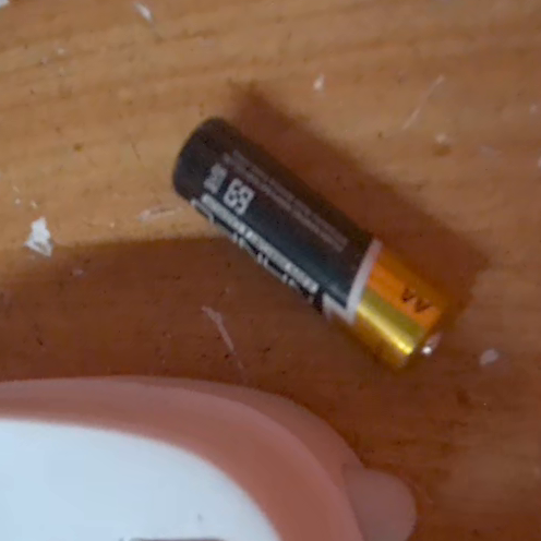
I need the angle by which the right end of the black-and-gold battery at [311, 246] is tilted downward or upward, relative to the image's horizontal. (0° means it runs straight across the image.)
38 deg downward

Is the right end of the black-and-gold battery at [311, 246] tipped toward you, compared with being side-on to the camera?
Yes

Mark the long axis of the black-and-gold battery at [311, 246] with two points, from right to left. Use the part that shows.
[436, 344] and [183, 147]

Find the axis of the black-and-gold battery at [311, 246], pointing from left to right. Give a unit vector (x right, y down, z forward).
[0.77, 0.56, -0.31]

